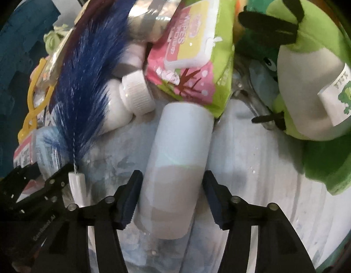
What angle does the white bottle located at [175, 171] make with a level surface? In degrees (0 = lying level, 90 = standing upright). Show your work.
Ends: lower [159, 238]; upper [190, 102]
Axis, upper to lower (right, down, forward): (-0.22, 0.94, -0.26)
Up: (-0.11, -0.27, -0.96)
Result: 1 deg
